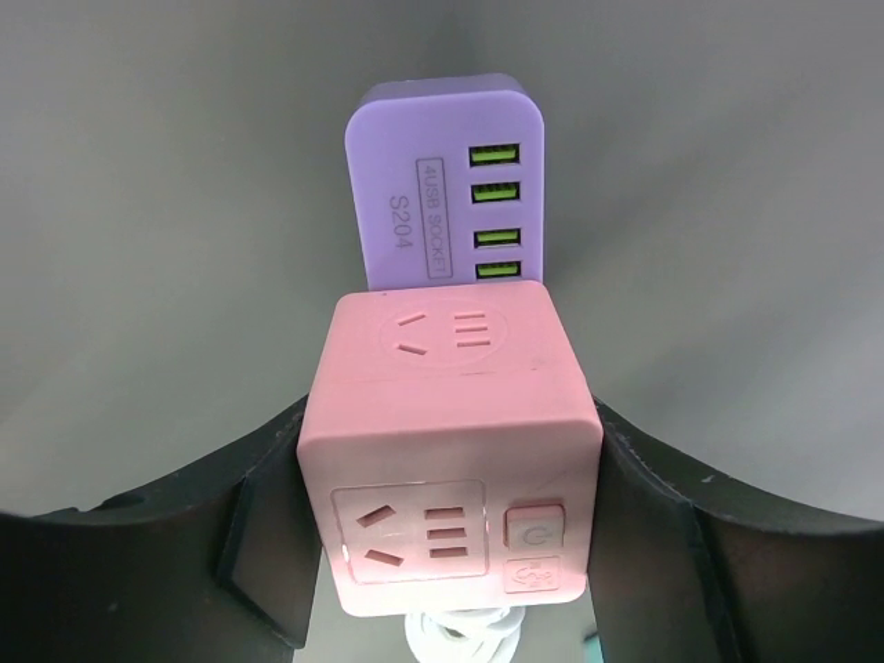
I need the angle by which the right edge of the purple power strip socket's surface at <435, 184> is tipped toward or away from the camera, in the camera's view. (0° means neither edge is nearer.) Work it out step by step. Normal (right, down, forward): x=0.03, y=0.50, z=-0.86
Result: Away from the camera by 1 deg.
